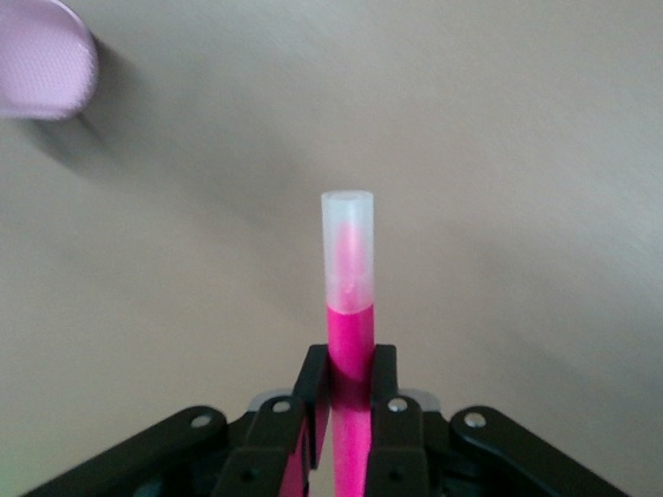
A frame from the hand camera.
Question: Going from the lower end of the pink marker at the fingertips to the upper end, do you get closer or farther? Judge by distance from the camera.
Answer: Closer.

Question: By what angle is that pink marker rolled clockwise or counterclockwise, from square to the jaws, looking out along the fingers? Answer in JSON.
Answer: {"direction": "CW", "degrees": 2}

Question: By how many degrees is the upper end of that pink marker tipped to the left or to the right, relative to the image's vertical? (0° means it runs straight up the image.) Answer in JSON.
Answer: {"direction": "none", "degrees": 0}

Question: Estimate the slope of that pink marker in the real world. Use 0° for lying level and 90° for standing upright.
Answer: 1°.

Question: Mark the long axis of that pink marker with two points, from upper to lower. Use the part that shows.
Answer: column 350, row 191 and column 353, row 496

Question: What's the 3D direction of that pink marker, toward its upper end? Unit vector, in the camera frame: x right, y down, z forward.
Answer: x=-0.02, y=-0.96, z=-0.29

